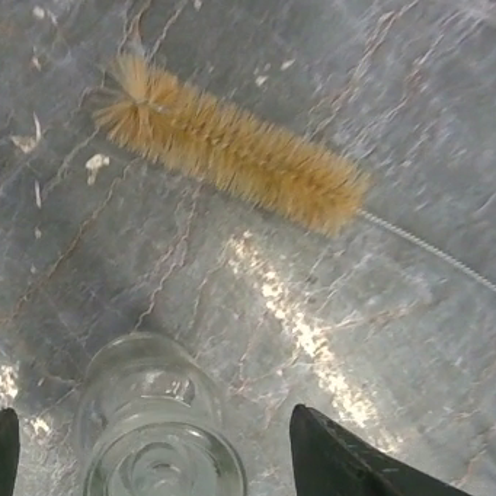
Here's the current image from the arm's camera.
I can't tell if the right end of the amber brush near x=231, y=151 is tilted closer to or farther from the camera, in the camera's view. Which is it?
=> Farther
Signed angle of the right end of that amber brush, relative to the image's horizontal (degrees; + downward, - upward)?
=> 25
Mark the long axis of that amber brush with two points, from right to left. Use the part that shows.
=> x=358, y=209 and x=102, y=92
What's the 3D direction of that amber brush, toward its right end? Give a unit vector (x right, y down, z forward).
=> (0.88, 0.37, 0.31)
